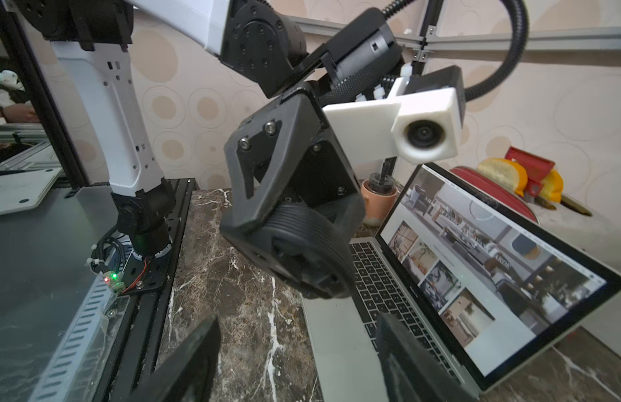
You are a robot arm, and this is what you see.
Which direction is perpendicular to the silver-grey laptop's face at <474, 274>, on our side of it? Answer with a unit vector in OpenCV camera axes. x=-0.90, y=-0.18, z=-0.40
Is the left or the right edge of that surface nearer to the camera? Right.
